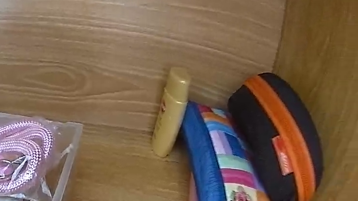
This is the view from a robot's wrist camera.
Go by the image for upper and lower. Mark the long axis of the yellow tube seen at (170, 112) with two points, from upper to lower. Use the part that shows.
(180, 67) and (158, 157)
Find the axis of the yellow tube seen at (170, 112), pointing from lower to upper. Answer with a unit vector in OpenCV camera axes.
[0.25, -0.88, -0.41]
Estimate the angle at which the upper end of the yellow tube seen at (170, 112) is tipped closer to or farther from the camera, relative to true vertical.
0°
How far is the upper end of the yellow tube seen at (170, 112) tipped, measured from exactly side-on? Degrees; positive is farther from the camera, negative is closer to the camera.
-27
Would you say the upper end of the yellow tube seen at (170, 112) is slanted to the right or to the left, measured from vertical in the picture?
to the right
